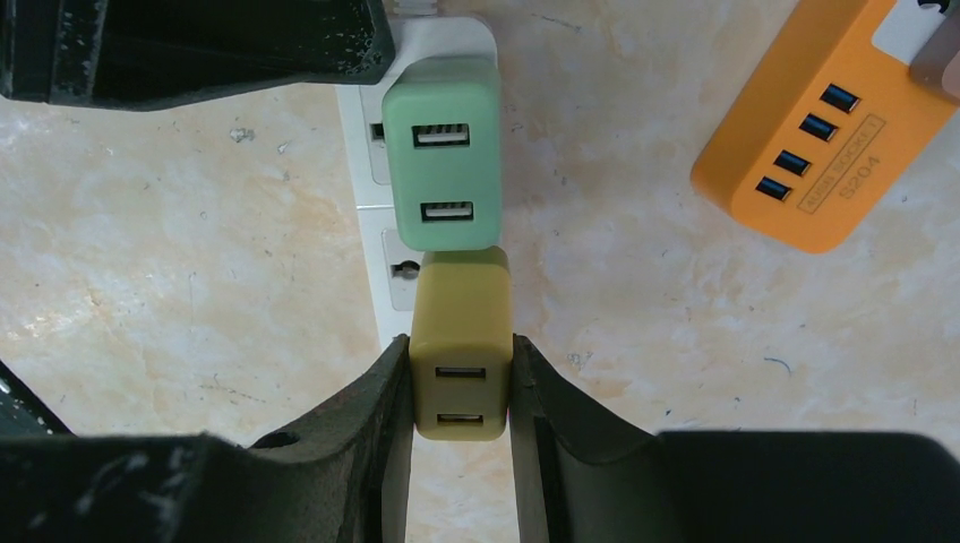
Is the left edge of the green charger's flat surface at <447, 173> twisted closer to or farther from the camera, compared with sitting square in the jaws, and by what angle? farther by 1°
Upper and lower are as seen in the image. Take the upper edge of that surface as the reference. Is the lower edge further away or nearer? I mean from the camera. further away
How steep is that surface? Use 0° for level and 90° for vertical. 2°
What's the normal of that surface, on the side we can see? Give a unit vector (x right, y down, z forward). [-0.01, 0.52, -0.85]
